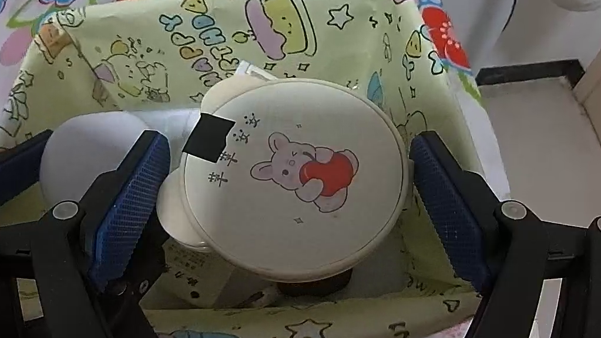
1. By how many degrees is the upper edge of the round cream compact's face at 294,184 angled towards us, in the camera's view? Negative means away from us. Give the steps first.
Normal (right, down, forward): [-0.02, -0.32, -0.95]
Result: -17
